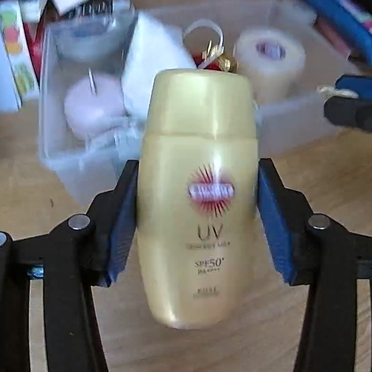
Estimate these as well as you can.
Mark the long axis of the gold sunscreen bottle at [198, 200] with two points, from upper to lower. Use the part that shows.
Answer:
[203, 69] and [194, 328]
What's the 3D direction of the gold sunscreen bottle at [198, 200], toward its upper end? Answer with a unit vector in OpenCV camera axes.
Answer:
(0.04, -1.00, -0.04)
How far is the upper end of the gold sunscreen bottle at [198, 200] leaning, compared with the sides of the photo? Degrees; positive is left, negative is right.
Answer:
-2
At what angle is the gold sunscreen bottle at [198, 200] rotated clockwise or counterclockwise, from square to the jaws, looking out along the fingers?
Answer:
Clockwise by 2°.
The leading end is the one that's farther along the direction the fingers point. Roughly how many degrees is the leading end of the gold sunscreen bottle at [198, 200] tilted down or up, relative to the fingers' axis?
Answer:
Up by 59°.
